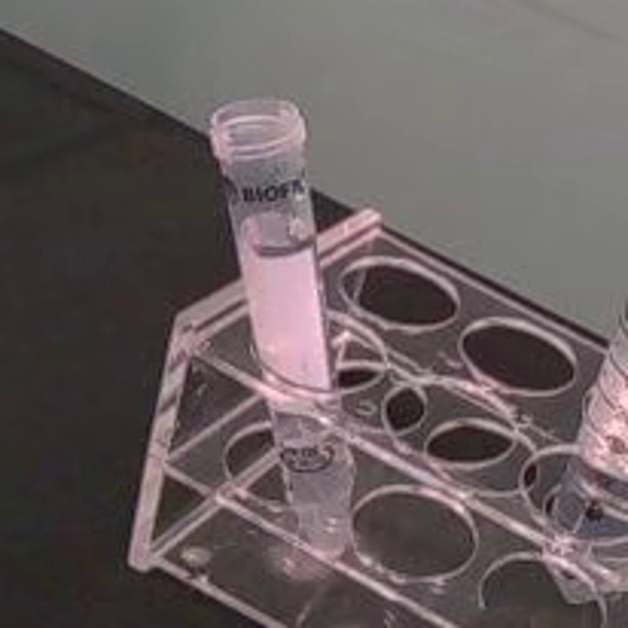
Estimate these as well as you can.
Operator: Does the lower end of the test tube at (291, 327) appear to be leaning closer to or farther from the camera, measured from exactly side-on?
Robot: Farther.
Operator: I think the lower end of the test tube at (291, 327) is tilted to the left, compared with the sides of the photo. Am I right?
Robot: Nope.
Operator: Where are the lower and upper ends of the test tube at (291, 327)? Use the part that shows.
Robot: (329, 556) and (254, 100)
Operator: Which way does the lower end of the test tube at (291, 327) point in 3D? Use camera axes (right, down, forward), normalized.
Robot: x=0.14, y=0.86, z=0.50
